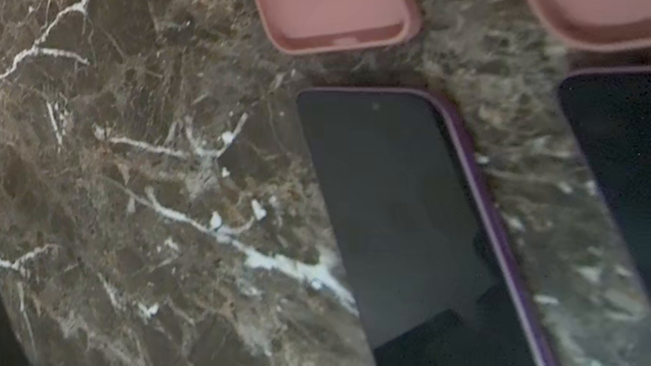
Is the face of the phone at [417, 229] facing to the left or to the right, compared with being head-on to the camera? left
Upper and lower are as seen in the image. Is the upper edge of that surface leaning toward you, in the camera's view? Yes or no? yes
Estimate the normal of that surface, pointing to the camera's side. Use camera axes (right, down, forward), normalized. [-0.57, 0.31, -0.76]
